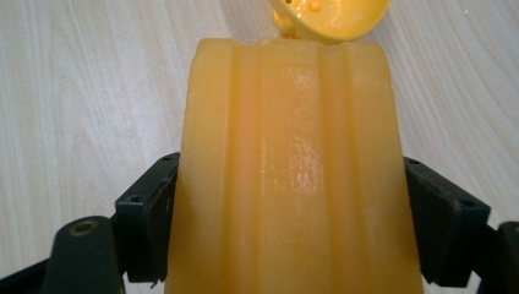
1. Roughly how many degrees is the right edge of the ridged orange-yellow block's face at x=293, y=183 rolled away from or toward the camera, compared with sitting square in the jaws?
0°
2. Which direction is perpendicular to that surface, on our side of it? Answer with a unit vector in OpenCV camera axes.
(0.01, -0.26, -0.97)
